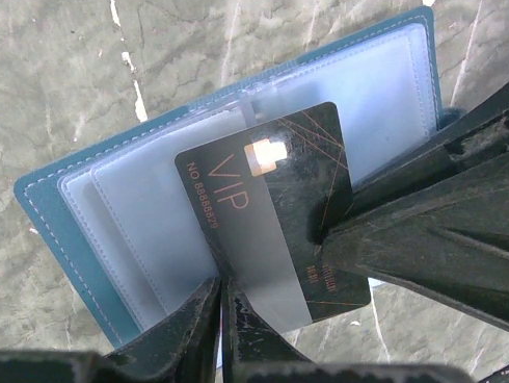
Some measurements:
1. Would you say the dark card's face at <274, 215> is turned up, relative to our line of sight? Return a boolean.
False
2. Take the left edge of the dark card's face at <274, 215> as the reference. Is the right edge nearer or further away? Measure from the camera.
Further away
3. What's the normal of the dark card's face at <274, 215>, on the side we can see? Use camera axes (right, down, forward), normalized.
[0.19, 0.36, -0.91]
